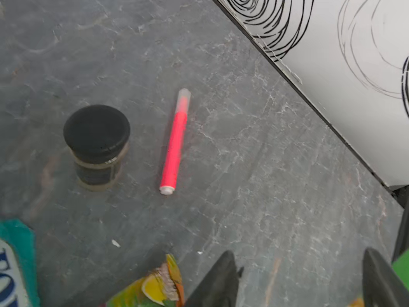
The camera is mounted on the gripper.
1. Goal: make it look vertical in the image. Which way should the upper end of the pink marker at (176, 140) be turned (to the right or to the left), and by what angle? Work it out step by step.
Ends: upper (185, 88); lower (166, 194)
Result: turn it left by 10°
